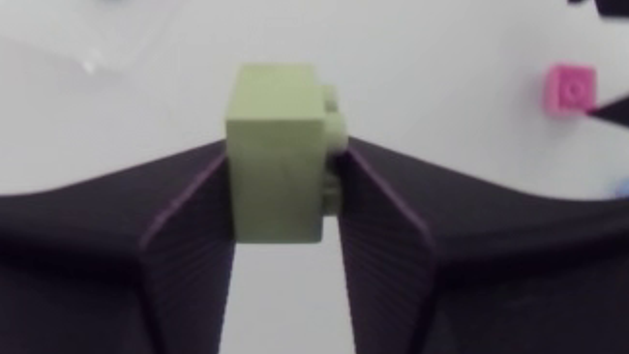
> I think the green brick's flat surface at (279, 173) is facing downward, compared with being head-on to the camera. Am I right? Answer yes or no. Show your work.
Normal (right, down, forward): x=0.05, y=0.51, z=-0.86
Result: yes
